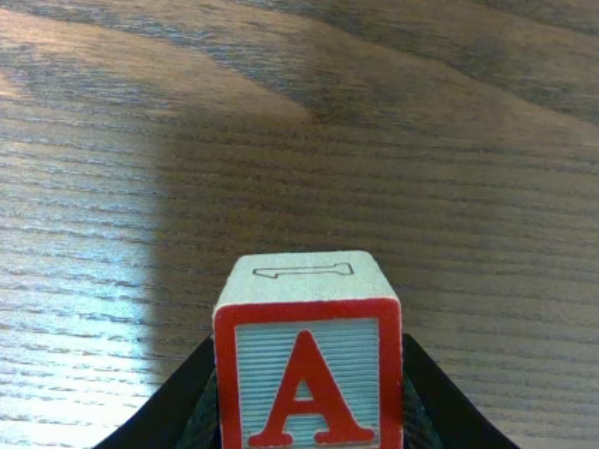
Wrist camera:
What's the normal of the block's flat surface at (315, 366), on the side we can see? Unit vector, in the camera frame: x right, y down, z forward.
x=0.05, y=0.13, z=-0.99

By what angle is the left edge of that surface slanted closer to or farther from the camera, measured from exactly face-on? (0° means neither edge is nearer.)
Closer by 5°

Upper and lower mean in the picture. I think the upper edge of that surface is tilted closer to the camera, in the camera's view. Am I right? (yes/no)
Yes

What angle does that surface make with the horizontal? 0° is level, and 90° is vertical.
3°

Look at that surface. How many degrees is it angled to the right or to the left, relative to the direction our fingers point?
Right by 4°

